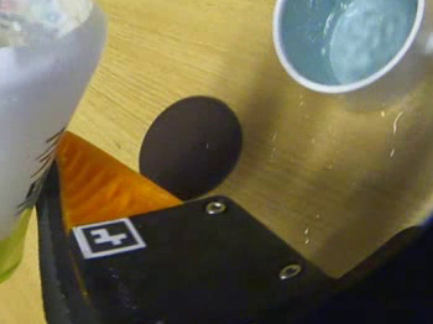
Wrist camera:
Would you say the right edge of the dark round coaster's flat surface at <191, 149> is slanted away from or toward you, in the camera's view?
Toward
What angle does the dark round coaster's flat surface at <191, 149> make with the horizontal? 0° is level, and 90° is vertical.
0 deg
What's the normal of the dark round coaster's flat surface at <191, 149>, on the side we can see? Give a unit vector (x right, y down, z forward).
[-0.45, 0.01, -0.89]
